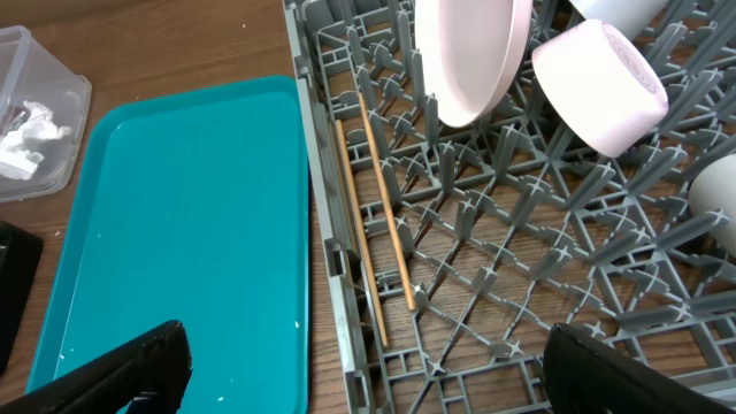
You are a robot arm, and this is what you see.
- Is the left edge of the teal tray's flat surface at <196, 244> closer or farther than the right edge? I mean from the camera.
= Farther
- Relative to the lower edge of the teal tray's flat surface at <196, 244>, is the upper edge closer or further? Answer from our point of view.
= Further
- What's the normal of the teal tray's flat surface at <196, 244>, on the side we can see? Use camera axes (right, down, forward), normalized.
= x=-0.18, y=-0.35, z=-0.92
